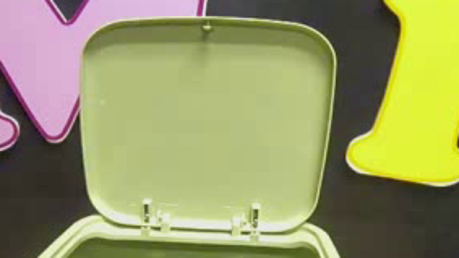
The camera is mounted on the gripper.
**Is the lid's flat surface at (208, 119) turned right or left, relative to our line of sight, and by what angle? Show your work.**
Normal (right, down, forward): (-0.07, 0.18, -0.98)
Result: left by 6 deg

